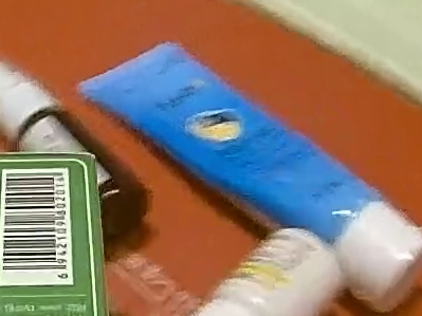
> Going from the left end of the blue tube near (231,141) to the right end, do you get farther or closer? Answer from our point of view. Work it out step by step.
Ends: right (359,235); left (100,51)
Axis, left to right (right, down, forward): x=0.63, y=0.47, z=-0.62
Result: closer
